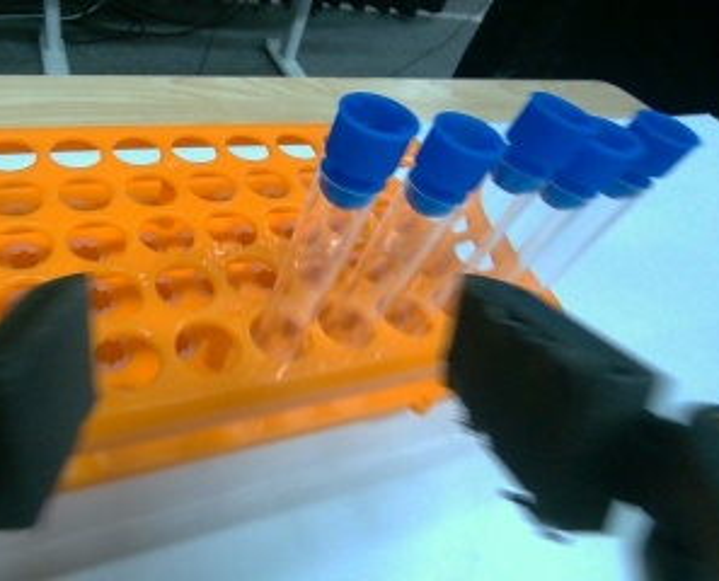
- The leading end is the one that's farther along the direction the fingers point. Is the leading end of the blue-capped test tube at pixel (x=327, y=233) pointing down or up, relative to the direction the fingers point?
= down
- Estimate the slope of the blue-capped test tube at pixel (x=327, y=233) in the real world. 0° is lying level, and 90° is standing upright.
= 88°
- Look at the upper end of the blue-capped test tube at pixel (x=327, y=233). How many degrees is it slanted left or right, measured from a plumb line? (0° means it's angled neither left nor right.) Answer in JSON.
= {"direction": "left", "degrees": 1}
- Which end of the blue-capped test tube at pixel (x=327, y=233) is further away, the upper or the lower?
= lower
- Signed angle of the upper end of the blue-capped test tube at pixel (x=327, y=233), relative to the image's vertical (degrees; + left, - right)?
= -24
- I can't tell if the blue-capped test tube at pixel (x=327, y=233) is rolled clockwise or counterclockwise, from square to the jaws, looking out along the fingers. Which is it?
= clockwise
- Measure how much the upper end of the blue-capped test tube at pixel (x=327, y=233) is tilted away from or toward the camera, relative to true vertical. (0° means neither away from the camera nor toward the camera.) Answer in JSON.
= {"direction": "toward", "degrees": 2}
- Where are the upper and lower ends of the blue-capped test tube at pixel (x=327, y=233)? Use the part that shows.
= (x=387, y=98) and (x=272, y=357)
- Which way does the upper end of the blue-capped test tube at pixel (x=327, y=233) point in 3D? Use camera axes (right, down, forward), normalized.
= (0.35, -0.62, -0.70)
